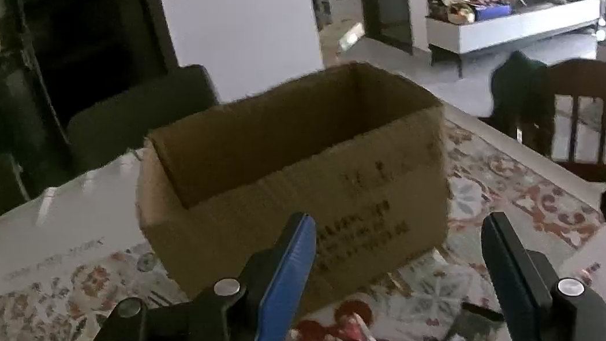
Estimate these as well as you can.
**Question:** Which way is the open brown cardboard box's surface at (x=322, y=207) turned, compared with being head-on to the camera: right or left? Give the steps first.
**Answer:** Normal (right, down, forward): [0.32, 0.49, -0.81]
Result: Right

